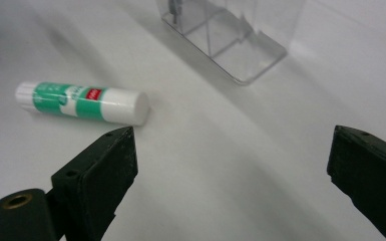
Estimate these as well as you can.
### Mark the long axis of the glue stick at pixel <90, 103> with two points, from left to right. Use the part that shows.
<15, 94> and <148, 110>

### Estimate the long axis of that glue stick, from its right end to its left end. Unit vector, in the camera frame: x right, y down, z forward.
x=-0.97, y=-0.12, z=0.19

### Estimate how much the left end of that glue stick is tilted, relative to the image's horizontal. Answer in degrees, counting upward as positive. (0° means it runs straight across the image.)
7

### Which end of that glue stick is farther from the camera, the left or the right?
left

